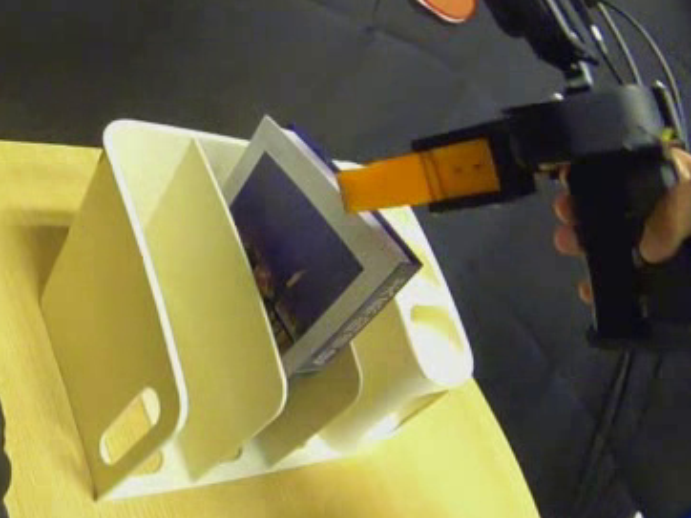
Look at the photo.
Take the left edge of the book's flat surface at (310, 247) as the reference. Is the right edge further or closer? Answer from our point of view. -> Closer
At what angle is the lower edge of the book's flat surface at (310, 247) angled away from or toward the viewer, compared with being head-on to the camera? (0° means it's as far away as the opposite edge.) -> Toward by 3°
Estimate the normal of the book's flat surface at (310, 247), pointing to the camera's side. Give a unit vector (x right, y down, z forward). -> (-0.61, -0.03, -0.79)
